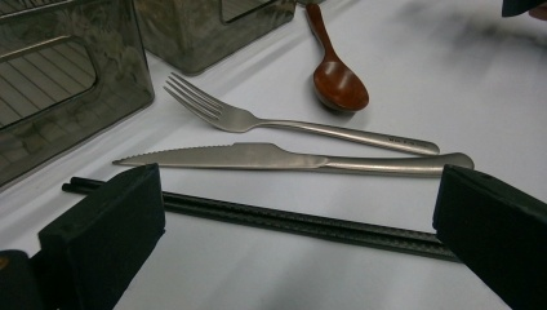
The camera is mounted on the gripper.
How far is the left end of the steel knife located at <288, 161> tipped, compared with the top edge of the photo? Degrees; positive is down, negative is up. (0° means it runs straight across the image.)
-3
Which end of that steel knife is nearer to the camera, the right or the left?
left
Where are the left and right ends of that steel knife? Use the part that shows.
<114, 153> and <472, 169>
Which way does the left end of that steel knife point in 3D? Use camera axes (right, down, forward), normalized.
x=-1.00, y=-0.05, z=-0.08
